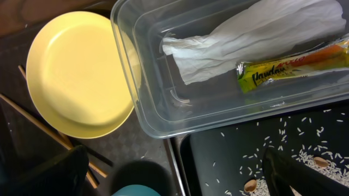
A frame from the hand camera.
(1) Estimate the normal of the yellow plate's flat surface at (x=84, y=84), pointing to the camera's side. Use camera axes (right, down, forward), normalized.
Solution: [-0.15, 0.12, -0.98]
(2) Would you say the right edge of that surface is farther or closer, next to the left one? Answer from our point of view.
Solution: Closer
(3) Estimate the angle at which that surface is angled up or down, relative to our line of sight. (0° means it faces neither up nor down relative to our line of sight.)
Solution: 4° down
